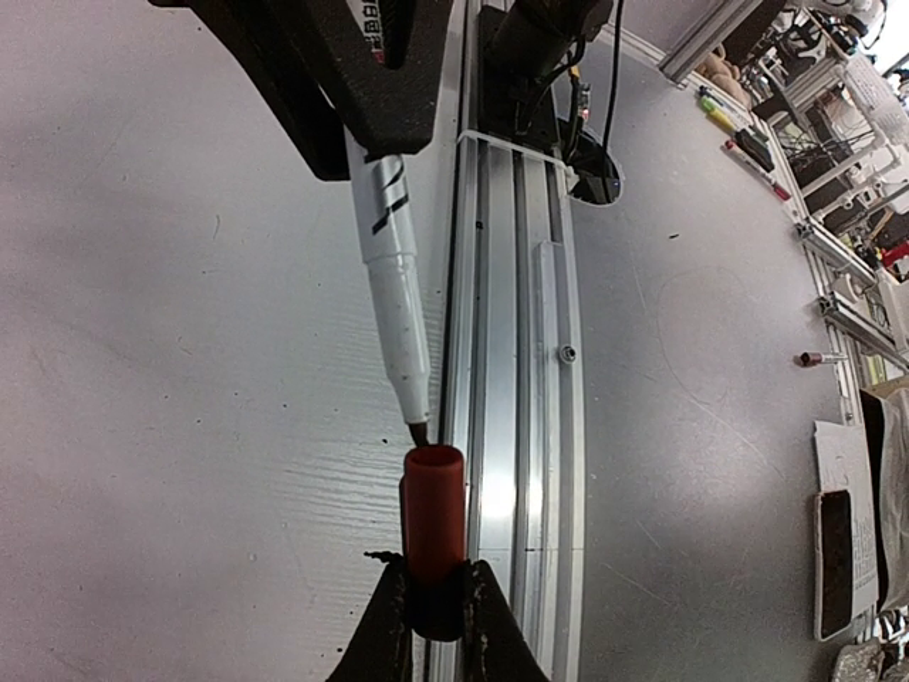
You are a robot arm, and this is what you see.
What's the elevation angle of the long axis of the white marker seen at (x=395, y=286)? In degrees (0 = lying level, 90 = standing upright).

21 deg

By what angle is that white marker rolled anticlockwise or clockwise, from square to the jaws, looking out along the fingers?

anticlockwise by 9 deg

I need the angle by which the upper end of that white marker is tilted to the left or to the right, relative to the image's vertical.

left by 9 deg

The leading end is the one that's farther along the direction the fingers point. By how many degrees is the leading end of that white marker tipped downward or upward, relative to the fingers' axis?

up by 68 deg

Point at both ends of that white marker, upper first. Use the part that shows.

(x=372, y=128) and (x=420, y=444)

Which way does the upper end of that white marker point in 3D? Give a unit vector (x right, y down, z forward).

(-0.15, -0.99, -0.09)

